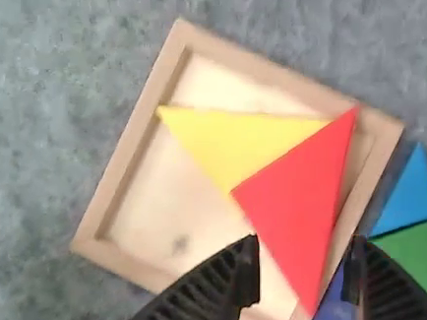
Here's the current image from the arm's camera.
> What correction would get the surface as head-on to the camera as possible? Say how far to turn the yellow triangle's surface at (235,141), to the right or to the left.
Turn it to the right by 15°
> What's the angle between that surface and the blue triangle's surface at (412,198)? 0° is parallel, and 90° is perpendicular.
2°
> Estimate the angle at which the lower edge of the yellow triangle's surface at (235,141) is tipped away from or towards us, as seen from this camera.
Towards us by 6°
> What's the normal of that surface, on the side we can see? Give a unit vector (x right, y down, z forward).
(-0.30, -0.05, -0.95)
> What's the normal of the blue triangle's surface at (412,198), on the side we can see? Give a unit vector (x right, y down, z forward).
(-0.27, -0.07, -0.96)
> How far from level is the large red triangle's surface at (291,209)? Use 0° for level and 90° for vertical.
4°
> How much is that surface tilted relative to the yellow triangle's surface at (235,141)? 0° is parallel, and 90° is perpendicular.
3°
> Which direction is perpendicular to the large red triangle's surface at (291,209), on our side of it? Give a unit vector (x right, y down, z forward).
(-0.30, -0.11, -0.95)
